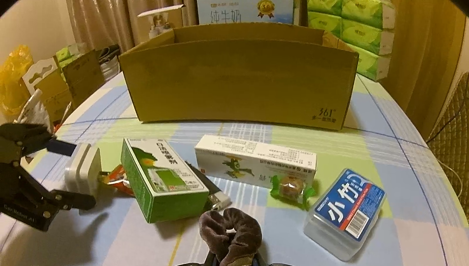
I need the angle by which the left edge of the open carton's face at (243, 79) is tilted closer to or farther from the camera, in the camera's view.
7° farther from the camera

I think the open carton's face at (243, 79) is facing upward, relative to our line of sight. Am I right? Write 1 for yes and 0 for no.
0

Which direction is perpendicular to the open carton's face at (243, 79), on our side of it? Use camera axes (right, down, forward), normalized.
(-0.15, 0.59, -0.79)

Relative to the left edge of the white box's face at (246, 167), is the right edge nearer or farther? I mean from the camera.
nearer

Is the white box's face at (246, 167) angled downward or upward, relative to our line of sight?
downward

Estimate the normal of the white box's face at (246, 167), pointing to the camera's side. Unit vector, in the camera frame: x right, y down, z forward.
(-0.33, 0.47, -0.82)

